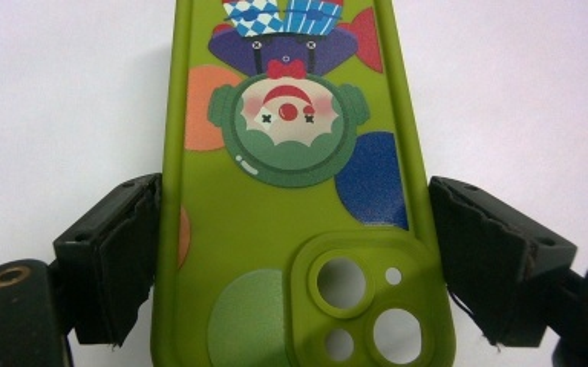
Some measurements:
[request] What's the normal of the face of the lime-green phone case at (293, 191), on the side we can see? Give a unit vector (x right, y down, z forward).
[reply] [0.10, -0.33, -0.94]
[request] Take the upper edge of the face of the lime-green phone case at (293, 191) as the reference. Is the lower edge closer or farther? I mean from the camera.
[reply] Closer.
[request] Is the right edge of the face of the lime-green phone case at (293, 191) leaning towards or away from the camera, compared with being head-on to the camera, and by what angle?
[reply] Away from the camera by 6°.
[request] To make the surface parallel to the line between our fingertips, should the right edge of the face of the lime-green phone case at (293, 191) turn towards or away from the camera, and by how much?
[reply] Turn it towards the camera by 1°.
